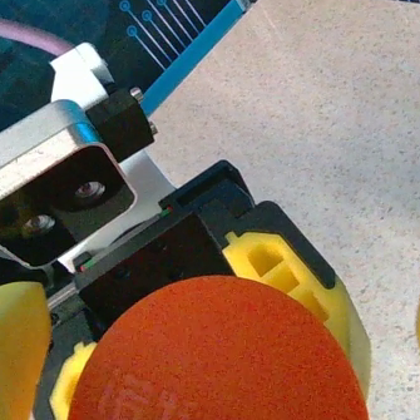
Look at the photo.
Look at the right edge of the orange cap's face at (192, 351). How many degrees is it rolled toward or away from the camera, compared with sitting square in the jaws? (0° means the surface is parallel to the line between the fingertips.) Toward by 3°
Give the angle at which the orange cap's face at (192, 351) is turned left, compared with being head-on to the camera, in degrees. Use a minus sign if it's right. 7
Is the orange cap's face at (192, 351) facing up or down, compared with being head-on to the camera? Up
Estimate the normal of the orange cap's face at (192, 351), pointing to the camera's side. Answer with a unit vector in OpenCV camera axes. [-0.09, -0.48, -0.87]
